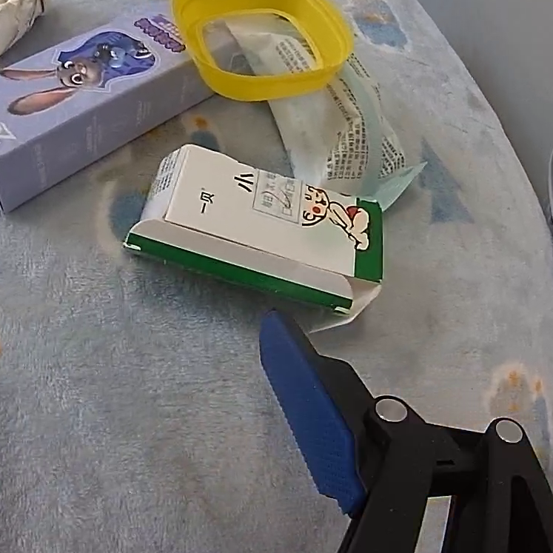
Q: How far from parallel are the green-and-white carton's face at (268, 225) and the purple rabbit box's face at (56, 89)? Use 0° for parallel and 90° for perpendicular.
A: 1°
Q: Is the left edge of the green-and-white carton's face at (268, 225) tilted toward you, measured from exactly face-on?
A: yep
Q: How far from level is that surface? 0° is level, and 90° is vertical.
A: 1°
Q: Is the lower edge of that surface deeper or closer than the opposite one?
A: closer
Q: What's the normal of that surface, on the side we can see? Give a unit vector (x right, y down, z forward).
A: [0.33, -0.44, -0.84]
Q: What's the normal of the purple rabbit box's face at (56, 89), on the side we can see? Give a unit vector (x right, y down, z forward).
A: [0.34, -0.42, -0.84]
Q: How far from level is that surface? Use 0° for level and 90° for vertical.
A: 1°
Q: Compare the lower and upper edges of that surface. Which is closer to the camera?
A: the lower edge
